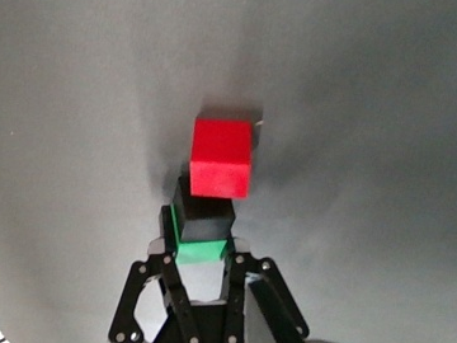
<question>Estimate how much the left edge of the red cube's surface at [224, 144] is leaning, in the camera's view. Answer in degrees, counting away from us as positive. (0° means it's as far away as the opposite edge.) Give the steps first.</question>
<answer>Normal (right, down, forward): (0.05, -0.63, -0.78)
Result: -3</answer>
